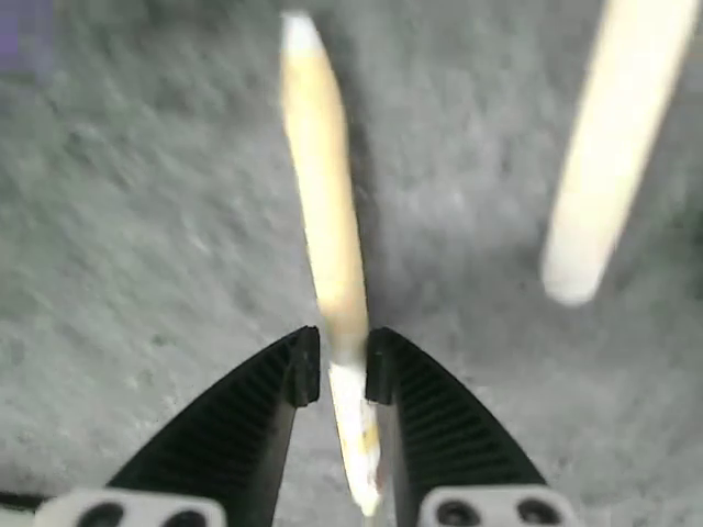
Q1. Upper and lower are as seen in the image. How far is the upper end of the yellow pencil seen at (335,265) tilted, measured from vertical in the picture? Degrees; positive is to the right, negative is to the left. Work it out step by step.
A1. Ends: upper (298,10); lower (371,518)
Result: -8

